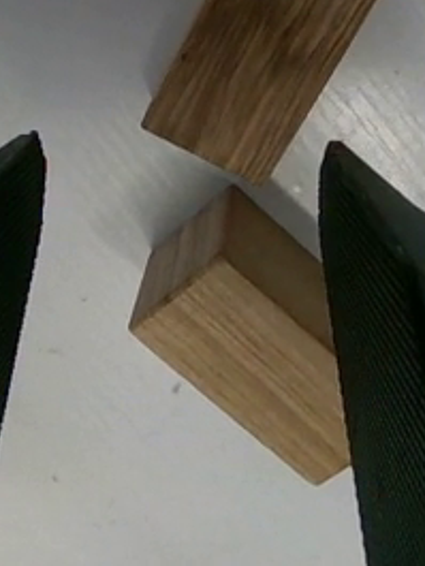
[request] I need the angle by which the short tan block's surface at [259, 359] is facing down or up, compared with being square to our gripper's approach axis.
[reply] up by 29°
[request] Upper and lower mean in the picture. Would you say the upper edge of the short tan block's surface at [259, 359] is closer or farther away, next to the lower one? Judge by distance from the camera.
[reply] closer
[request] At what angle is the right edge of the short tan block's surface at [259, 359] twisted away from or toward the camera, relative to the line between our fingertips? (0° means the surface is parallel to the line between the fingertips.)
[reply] toward the camera by 6°
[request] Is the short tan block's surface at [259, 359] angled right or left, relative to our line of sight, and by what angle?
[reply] left by 5°
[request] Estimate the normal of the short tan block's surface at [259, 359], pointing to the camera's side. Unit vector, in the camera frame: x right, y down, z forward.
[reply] x=-0.10, y=0.59, z=-0.80
